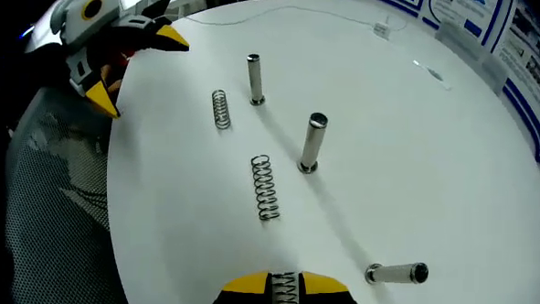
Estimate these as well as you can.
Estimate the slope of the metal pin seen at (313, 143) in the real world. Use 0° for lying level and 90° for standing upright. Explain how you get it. Ends: upper (320, 113); lower (305, 173)
Axis, lower to upper (right, down, forward): (-0.05, -0.56, -0.83)
Up: (-0.04, -0.56, -0.83)
Result: 89°
